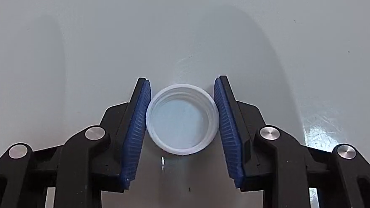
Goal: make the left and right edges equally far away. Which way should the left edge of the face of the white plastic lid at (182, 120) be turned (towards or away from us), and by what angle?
turn it 2 degrees towards us
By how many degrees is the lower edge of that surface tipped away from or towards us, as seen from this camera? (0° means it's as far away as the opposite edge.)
0 degrees
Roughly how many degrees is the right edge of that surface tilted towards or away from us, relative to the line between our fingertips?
3 degrees towards
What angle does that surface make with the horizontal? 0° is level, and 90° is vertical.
14 degrees
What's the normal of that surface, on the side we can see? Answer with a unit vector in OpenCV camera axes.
x=-0.03, y=-0.06, z=-1.00
